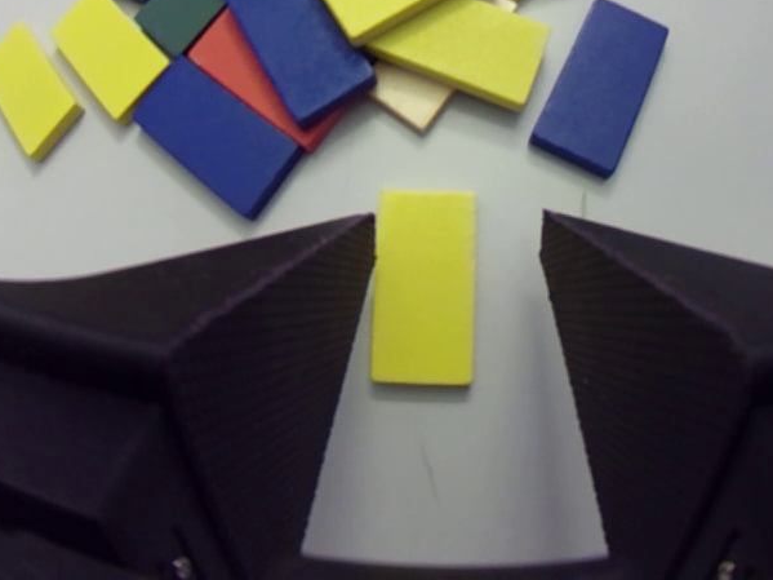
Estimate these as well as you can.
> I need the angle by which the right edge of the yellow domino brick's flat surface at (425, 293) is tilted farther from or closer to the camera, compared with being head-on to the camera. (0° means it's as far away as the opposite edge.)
2 deg closer
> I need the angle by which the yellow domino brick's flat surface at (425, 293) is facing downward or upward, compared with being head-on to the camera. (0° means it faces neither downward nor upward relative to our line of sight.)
3 deg up
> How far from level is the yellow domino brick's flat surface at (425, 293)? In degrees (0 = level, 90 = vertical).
1 deg
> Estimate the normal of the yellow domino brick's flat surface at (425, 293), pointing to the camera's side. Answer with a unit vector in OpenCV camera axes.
[-0.10, -0.05, -0.99]
